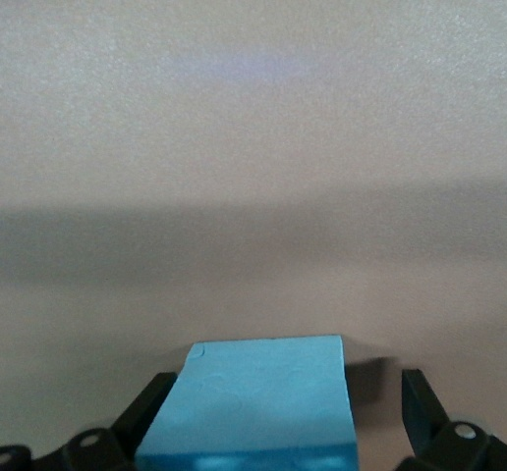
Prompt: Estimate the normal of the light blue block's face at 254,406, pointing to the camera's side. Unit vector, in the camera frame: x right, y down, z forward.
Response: [-0.08, -0.97, -0.24]

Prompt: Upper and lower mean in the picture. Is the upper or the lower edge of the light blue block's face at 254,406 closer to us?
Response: lower

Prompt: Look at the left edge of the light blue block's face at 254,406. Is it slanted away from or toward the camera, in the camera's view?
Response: away

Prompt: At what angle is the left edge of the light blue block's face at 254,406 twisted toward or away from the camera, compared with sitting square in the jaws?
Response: away by 2 degrees

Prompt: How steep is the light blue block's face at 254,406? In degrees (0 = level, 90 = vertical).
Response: 89 degrees

